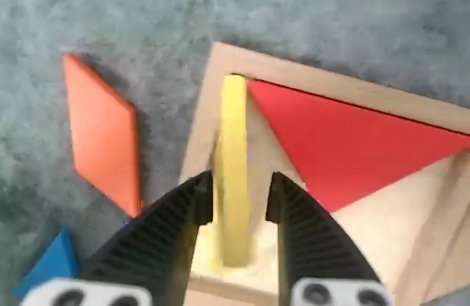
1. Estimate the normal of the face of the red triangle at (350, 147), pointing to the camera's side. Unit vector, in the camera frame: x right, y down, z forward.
x=-0.07, y=0.28, z=-0.96
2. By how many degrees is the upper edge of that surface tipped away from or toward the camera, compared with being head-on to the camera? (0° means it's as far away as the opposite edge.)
toward by 16 degrees
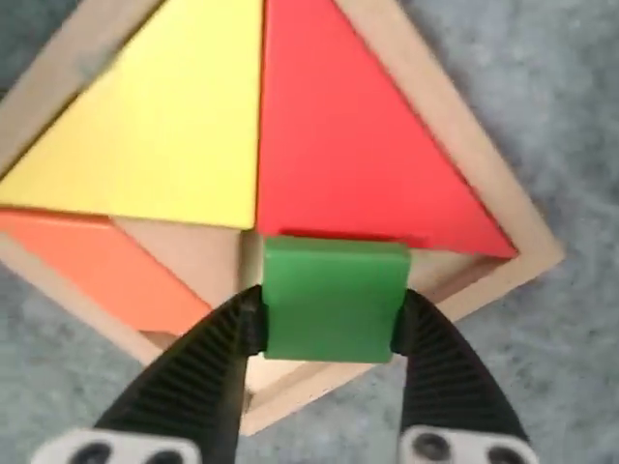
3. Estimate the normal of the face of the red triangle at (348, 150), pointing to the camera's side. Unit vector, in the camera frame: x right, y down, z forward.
x=-0.03, y=0.46, z=-0.89
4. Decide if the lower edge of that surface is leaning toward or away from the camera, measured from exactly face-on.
away
